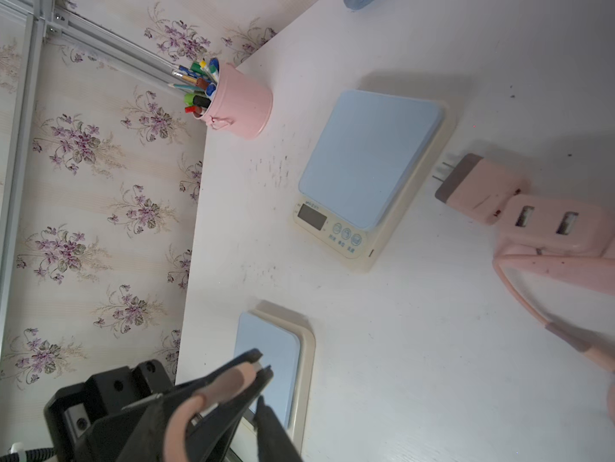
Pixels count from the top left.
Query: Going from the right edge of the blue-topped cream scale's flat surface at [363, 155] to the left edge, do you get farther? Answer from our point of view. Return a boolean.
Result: True
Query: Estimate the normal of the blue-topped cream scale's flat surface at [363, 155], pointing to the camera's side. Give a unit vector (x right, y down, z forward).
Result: x=-0.63, y=-0.15, z=-0.76
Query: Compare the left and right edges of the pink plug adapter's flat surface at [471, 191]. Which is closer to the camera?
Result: The right edge
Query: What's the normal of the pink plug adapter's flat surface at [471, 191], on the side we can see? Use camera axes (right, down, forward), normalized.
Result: x=-0.58, y=-0.14, z=-0.80
